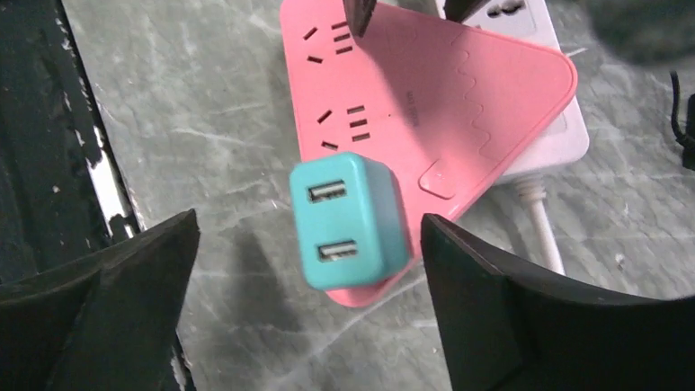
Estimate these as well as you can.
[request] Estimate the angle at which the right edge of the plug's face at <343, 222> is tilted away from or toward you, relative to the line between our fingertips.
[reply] 14° toward
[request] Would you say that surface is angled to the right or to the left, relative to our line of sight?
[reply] left
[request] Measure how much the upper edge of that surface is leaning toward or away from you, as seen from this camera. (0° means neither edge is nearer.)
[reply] 4° toward
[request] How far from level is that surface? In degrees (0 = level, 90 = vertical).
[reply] 23°
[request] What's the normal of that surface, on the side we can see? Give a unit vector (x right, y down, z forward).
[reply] x=-0.19, y=0.01, z=-0.98
